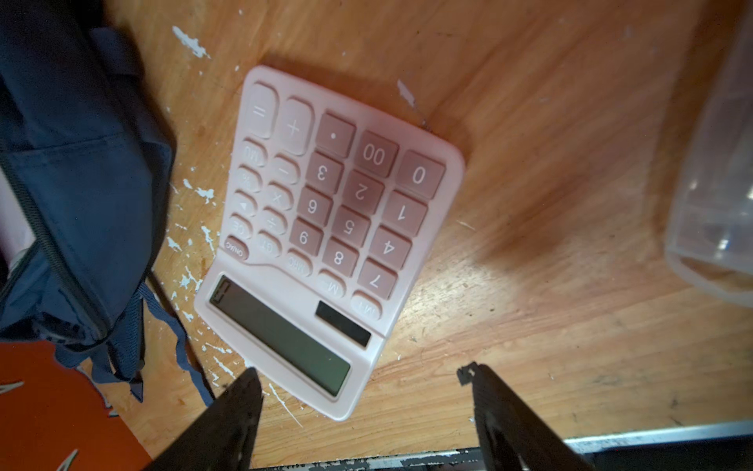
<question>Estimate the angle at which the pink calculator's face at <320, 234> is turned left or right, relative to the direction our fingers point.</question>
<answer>Left by 21°</answer>
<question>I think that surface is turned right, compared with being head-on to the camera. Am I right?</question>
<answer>No</answer>
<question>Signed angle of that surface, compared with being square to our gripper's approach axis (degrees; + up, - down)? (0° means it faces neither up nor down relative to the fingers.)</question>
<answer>15</answer>
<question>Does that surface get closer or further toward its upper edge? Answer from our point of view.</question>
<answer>Closer</answer>
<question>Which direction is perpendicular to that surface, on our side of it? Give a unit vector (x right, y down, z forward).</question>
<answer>x=-0.31, y=0.22, z=-0.92</answer>
